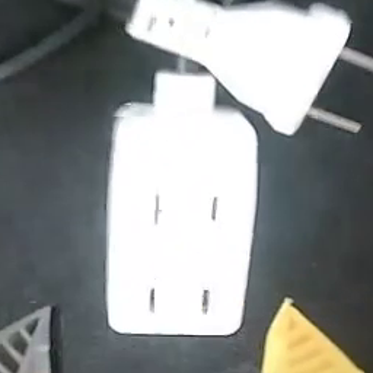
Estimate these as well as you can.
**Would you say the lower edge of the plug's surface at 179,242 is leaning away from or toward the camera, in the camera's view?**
Away

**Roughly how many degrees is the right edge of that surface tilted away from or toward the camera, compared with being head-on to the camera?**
7° away

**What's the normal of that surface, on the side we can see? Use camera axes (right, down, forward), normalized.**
[0.12, 0.33, -0.94]

